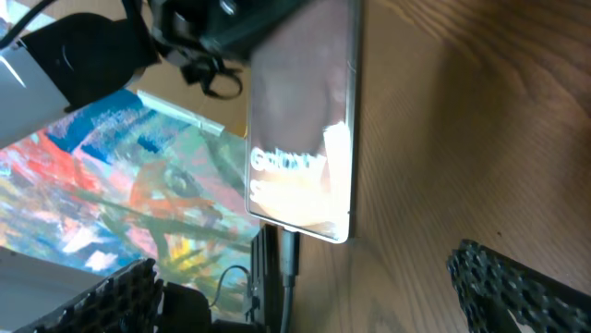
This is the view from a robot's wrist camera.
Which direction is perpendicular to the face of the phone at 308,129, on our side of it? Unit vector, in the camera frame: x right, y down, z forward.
(-0.71, 0.03, -0.70)
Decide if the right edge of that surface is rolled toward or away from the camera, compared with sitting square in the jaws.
toward
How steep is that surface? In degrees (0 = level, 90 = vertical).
30 degrees
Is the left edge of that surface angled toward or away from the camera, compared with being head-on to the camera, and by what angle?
away by 43 degrees
